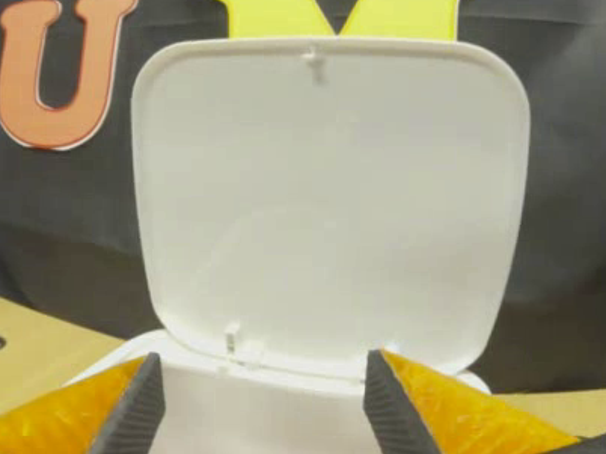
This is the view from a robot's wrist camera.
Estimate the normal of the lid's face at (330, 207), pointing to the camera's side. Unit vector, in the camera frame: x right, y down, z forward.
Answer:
(-0.27, 0.33, -0.91)
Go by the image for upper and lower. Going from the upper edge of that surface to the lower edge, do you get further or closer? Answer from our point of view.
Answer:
further
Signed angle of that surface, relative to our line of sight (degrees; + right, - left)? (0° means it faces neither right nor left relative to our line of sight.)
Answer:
-13
